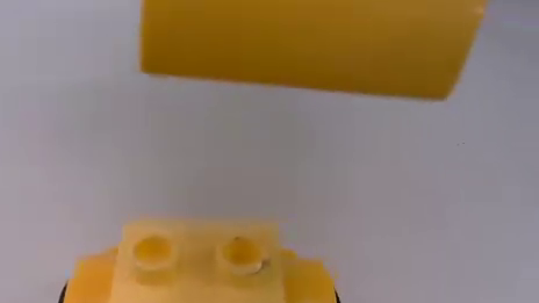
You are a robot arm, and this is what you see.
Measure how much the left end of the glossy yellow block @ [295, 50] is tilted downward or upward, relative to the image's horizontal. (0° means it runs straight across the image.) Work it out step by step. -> Ends: left [142, 45]; right [470, 56]
Result: Up by 2°
